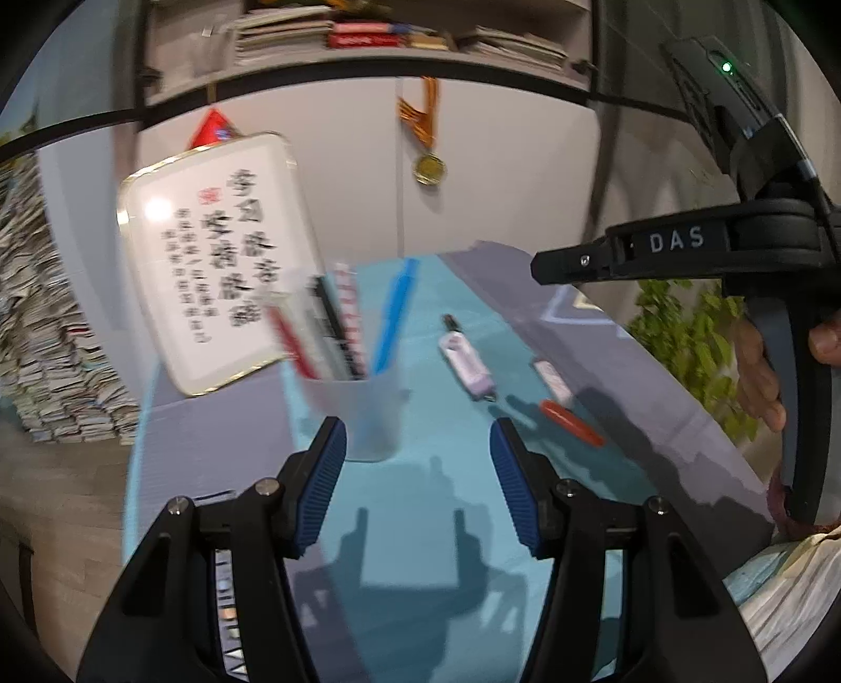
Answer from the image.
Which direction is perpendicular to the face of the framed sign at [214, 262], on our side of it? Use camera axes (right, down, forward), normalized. (0.55, 0.14, -0.82)
